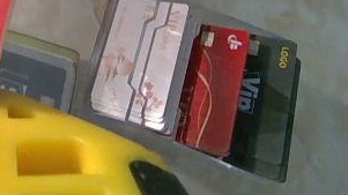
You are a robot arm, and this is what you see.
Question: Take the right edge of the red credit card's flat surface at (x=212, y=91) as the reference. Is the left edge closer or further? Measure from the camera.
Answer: Further.

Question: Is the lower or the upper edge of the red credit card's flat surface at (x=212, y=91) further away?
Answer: The upper edge.

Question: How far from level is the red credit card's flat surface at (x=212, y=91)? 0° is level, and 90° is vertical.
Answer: 49°.

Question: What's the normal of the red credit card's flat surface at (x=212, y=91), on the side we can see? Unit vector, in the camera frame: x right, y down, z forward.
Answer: [-0.20, -0.26, -0.95]

